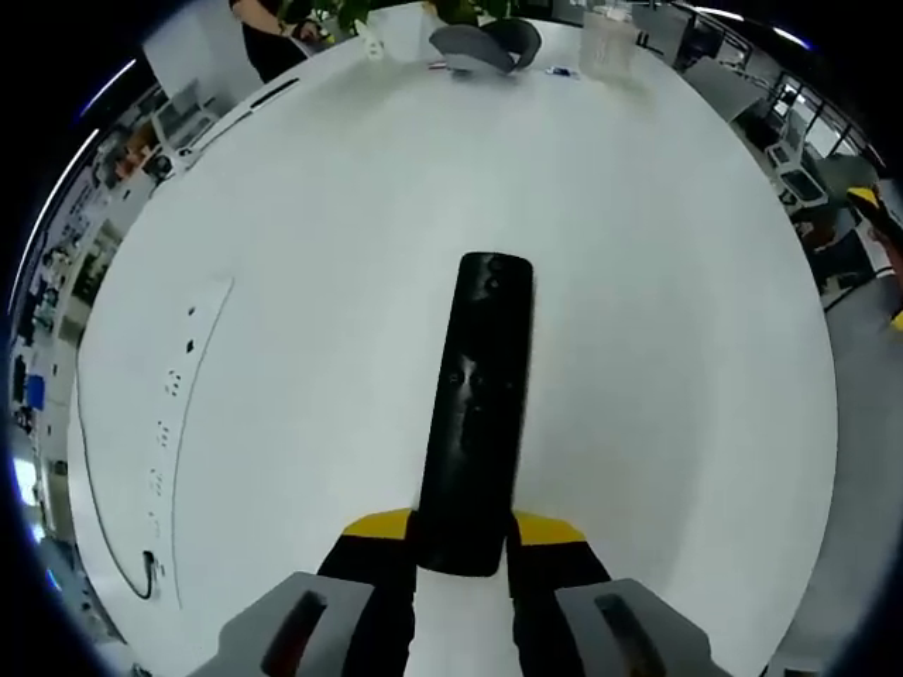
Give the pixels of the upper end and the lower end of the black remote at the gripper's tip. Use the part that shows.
497,253 and 453,574
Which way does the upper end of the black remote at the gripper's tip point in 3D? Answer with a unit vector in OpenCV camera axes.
x=0.15, y=-0.94, z=0.32
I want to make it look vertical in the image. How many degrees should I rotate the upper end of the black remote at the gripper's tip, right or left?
turn it left by 8°
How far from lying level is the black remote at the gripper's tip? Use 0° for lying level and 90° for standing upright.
1°
